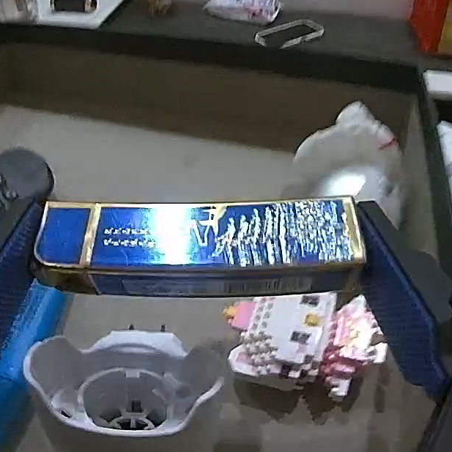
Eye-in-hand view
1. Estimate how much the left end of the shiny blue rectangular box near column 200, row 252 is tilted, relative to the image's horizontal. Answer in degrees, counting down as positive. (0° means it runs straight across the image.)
1
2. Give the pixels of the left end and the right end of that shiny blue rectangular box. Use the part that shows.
column 34, row 246 and column 366, row 243
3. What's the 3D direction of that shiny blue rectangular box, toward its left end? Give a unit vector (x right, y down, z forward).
(-1.00, 0.02, -0.02)
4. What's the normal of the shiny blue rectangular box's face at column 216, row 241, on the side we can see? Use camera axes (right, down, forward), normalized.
(0.03, -0.45, -0.89)
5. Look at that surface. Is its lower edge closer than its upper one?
yep
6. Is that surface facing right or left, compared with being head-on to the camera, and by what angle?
1 deg right
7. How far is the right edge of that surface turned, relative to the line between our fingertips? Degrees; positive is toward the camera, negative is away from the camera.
2
